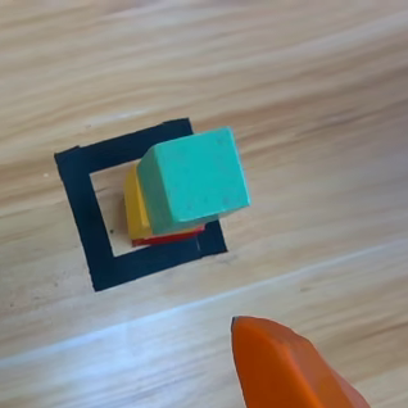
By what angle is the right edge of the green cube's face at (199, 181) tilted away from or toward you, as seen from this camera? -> 17° away
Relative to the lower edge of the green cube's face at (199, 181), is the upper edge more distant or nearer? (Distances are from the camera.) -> More distant
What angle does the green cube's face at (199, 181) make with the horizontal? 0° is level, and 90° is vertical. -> 7°
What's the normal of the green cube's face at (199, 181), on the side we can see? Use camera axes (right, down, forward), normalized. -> x=0.30, y=-0.11, z=-0.95
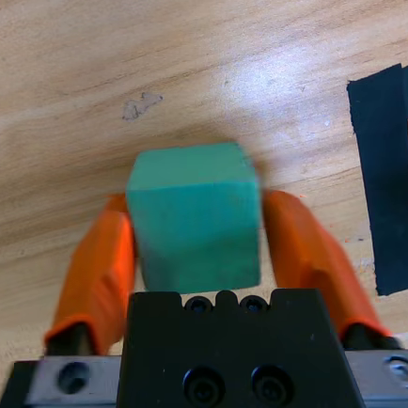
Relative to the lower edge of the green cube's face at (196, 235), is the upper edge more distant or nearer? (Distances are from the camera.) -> Nearer
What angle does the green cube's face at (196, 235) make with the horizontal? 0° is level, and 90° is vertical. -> 2°
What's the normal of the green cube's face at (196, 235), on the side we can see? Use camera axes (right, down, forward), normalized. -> x=0.02, y=0.40, z=-0.92
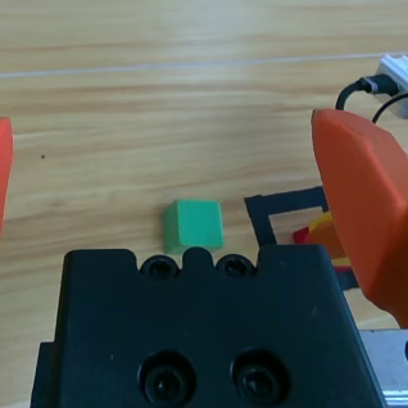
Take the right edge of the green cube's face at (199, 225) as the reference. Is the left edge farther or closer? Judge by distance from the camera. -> Closer
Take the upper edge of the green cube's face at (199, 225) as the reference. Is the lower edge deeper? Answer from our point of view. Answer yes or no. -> No
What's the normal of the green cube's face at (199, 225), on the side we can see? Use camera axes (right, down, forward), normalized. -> x=0.34, y=-0.32, z=-0.88
